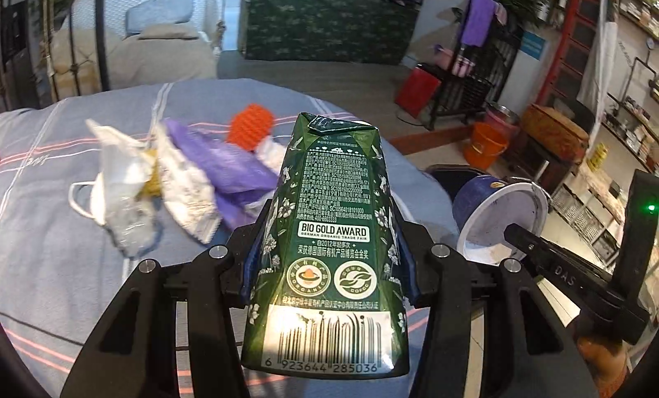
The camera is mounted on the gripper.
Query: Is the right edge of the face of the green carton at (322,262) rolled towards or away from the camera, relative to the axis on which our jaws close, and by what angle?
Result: Away by 6°
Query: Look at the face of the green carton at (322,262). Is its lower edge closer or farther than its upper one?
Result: Closer
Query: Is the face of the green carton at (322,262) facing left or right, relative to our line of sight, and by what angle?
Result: Right by 6°
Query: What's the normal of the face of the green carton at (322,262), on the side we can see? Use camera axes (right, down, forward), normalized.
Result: [0.12, -0.55, -0.82]
